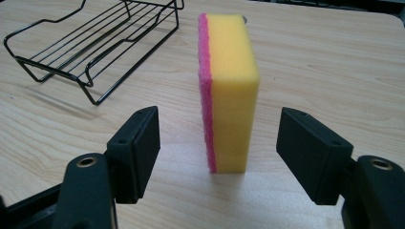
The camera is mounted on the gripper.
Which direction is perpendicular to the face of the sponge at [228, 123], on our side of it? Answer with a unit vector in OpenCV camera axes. [0.01, 0.76, -0.65]
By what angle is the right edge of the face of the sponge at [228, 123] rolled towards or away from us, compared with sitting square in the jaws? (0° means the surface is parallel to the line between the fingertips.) 1 deg away from us.
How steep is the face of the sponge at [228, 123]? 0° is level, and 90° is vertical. 89 deg.
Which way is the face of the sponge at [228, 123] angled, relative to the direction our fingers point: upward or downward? Downward.
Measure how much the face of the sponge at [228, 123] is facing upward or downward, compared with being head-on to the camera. 53 deg downward.
